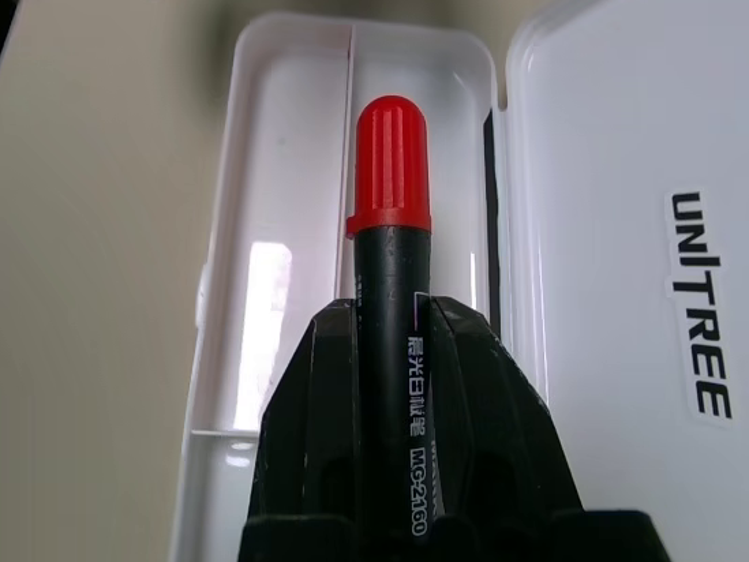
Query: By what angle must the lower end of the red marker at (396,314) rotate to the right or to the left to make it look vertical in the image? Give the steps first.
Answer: Ends: lower (399,541); upper (392,95)
Result: Turn it left by 1°
